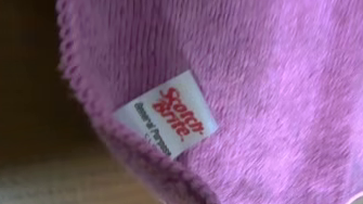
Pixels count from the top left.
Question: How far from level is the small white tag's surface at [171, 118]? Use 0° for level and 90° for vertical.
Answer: 3 deg

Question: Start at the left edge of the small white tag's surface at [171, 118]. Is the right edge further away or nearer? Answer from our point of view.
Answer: further away

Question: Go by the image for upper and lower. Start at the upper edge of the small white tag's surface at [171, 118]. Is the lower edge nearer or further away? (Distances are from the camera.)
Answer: further away

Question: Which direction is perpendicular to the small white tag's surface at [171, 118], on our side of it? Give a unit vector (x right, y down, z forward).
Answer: x=0.51, y=0.25, z=-0.82

